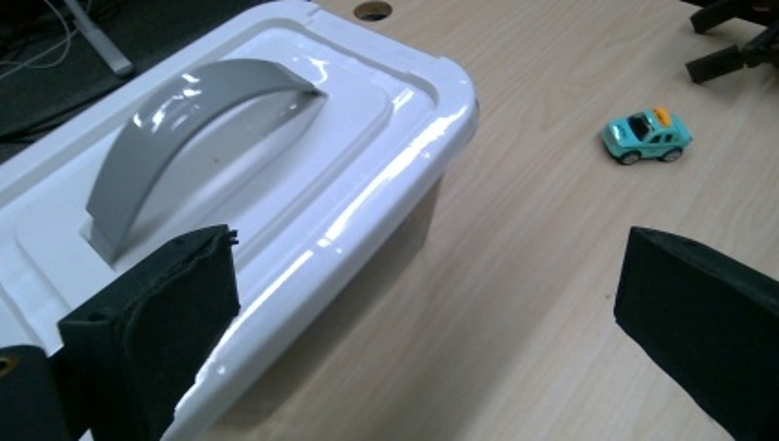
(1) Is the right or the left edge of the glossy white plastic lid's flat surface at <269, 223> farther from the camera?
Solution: left
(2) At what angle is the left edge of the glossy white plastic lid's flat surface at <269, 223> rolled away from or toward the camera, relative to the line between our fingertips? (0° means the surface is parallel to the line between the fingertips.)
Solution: away by 6°
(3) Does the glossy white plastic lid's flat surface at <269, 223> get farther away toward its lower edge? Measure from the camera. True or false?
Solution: false
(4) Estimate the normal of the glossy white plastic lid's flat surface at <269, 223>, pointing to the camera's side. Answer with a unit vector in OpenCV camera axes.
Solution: x=-0.10, y=-0.50, z=-0.86
